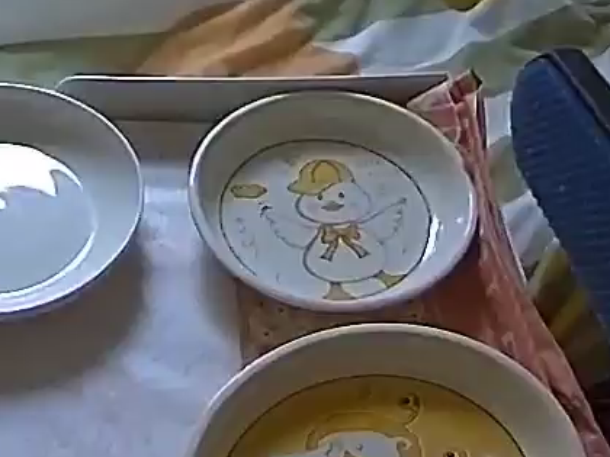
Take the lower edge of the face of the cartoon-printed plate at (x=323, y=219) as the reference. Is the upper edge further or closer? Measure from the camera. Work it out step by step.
Normal (right, down, forward): x=0.13, y=-0.61, z=-0.78
Result: further

